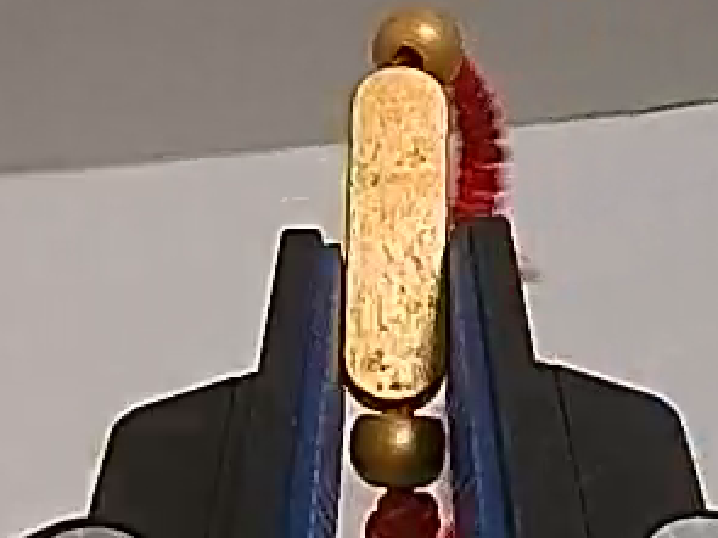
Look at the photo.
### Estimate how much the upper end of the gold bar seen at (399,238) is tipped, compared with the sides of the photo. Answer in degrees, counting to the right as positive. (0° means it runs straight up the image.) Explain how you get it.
Ends: upper (406,65); lower (391,412)
Result: 2

